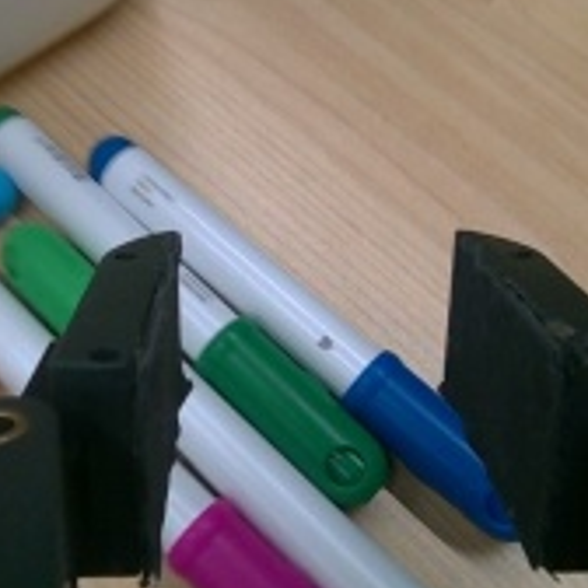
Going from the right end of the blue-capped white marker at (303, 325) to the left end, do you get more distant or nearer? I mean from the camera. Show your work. Ends: left (101, 143); right (524, 524)
Axis, right to left (right, down, forward): [-0.72, -0.64, 0.28]
Result: More distant
